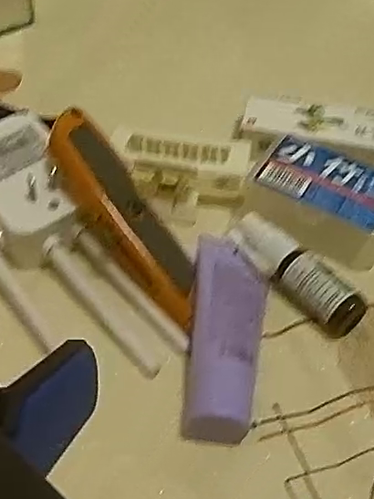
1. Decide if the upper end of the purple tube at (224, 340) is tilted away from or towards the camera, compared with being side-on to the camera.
away
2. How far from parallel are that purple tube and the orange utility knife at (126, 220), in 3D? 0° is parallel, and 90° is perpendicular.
51°
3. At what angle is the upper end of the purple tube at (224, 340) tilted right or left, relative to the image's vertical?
4° right
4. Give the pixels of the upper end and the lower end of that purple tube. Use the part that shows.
(231, 237) and (217, 442)
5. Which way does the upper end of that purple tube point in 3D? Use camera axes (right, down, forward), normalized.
(0.10, -0.72, 0.69)
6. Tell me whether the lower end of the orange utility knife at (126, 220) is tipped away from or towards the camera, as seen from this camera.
towards
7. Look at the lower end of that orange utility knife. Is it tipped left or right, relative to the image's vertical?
right
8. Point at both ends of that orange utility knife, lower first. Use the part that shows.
(198, 323) and (58, 115)
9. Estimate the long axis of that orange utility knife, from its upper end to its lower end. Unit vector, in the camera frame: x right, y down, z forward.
(0.57, 0.81, -0.16)
